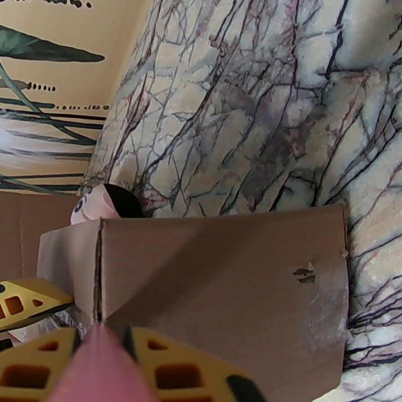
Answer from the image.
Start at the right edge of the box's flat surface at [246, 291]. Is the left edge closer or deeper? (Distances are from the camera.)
Closer.
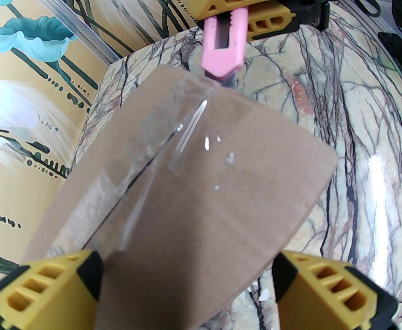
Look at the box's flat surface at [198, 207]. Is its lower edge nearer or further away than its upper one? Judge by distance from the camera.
Nearer.
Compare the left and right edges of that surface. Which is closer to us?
Right.
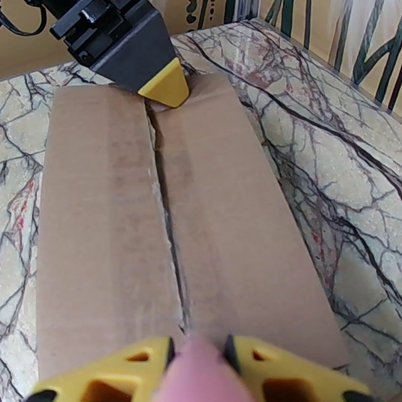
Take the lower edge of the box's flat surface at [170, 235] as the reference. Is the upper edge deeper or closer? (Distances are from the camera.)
Deeper.
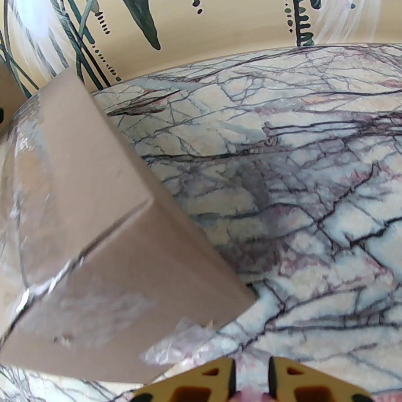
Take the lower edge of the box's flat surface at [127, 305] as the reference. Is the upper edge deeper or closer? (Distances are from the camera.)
Closer.
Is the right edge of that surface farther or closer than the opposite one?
Farther.
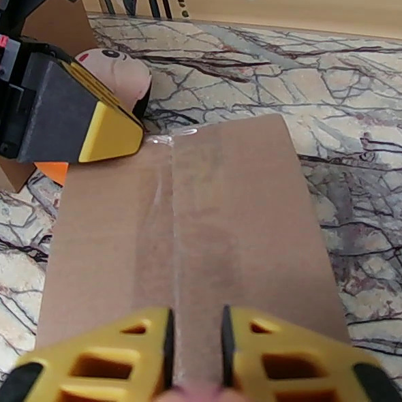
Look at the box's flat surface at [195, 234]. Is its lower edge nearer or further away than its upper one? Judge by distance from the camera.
Nearer.
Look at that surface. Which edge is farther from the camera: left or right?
Left.
